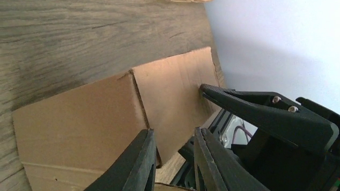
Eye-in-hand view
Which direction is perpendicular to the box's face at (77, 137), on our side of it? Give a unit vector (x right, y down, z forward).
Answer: (-0.59, 0.18, -0.79)
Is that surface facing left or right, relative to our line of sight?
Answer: left
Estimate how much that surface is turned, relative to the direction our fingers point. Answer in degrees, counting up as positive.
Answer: 21
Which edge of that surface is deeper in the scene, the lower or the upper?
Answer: the lower edge
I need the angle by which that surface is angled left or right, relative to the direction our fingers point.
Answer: 36° left
